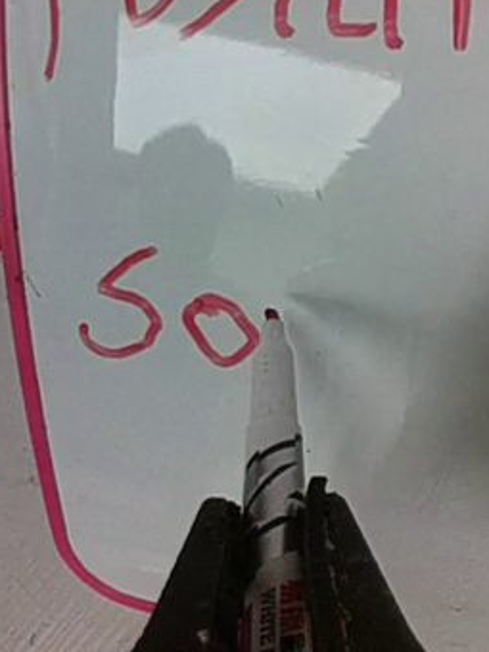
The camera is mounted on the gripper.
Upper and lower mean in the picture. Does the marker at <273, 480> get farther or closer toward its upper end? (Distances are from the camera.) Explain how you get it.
Ends: upper <270, 309>; lower <276, 651>
Axis, lower to upper (right, down, forward): [0.03, -0.51, 0.86]
Result: Farther
